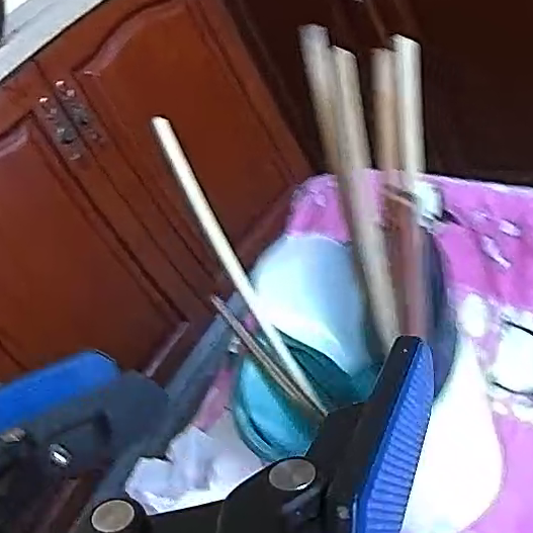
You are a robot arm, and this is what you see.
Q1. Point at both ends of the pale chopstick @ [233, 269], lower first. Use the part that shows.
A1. [322, 414] and [157, 116]

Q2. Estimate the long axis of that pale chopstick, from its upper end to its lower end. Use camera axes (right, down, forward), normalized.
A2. (0.50, 0.87, -0.02)

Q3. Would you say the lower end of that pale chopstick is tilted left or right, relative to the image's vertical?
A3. Right

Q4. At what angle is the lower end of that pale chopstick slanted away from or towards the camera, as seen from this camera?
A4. 3° towards

